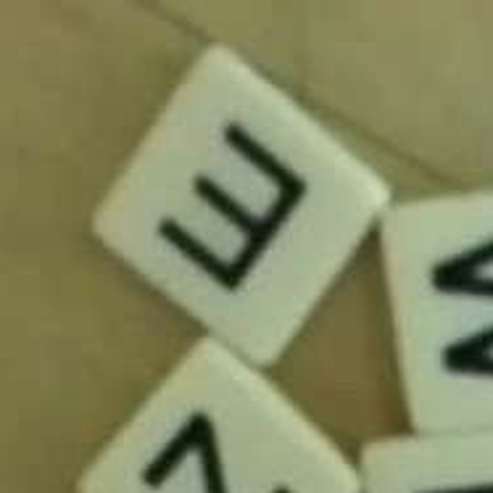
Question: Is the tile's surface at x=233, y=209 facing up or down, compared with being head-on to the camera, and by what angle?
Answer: Down by 3 degrees

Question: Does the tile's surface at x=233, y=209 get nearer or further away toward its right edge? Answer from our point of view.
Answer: Nearer

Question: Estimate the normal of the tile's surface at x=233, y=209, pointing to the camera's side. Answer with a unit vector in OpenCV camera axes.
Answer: (-0.19, 0.07, -0.98)

